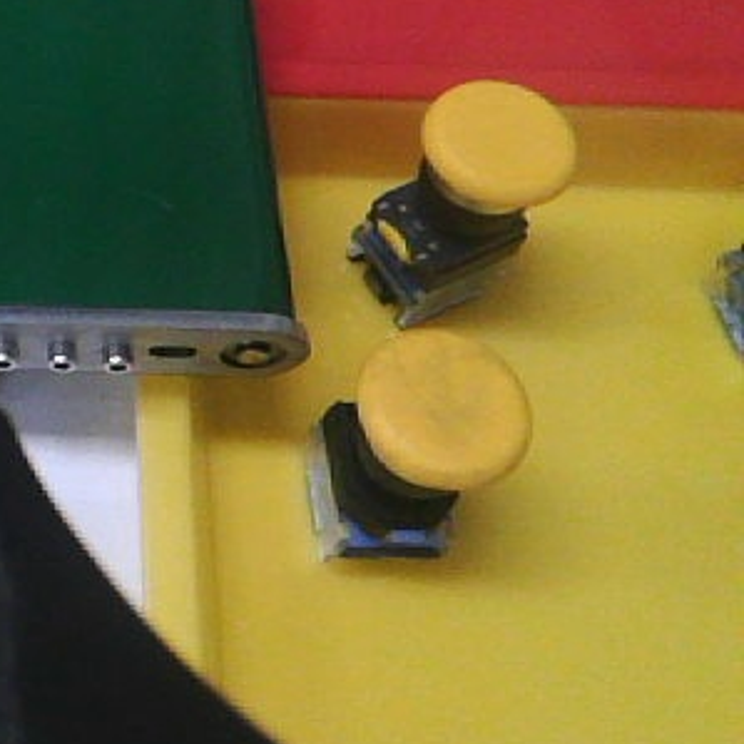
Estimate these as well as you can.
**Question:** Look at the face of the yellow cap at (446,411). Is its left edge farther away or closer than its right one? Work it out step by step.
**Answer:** Normal (right, down, forward): (0.27, -0.39, -0.88)
Result: closer

